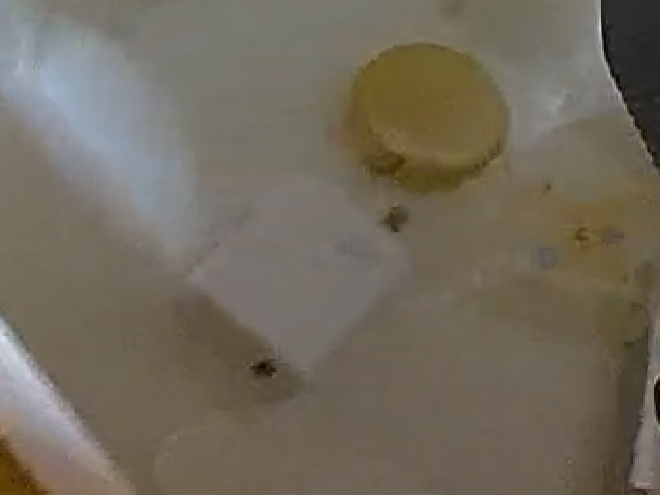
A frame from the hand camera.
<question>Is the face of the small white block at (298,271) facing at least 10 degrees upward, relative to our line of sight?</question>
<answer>Yes</answer>
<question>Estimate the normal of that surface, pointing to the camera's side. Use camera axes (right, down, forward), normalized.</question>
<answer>x=0.33, y=-0.42, z=-0.85</answer>
